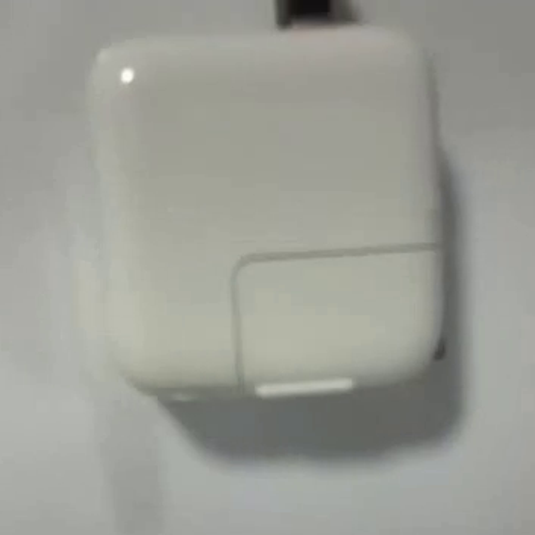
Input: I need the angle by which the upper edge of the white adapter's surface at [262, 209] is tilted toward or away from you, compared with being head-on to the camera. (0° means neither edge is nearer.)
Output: 0 degrees
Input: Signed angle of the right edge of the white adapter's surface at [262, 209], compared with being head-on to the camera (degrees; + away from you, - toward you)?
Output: 6
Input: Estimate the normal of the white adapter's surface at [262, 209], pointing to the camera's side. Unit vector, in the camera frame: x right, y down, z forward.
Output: [0.10, 0.04, -0.99]
